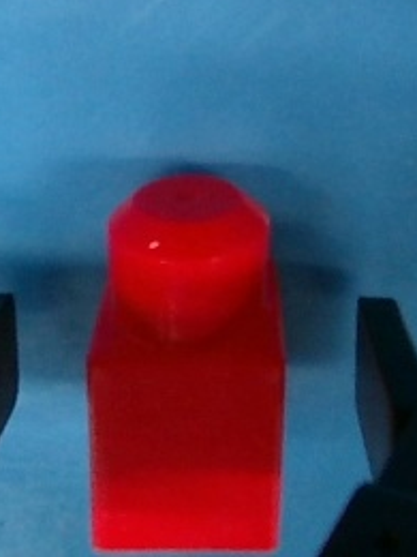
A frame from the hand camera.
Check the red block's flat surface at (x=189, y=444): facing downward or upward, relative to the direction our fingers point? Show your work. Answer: Normal (right, down, forward): (-0.08, 0.49, -0.87)
Fingers: (0.03, -0.35, 0.94)
Result: down
